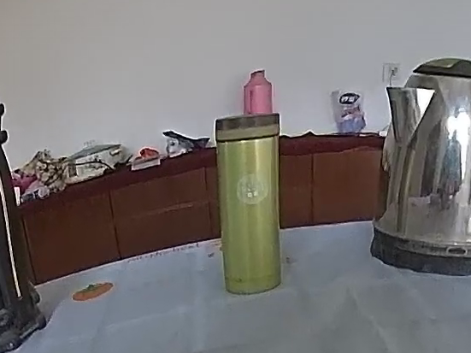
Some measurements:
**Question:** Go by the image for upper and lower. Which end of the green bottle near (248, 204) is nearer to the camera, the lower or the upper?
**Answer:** the upper end

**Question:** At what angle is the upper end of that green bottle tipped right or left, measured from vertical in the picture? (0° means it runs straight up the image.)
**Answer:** 4 deg left

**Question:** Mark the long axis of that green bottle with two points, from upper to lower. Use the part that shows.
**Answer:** (244, 115) and (255, 293)

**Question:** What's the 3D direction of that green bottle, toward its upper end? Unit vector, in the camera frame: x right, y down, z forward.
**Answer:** [-0.10, -0.98, -0.15]

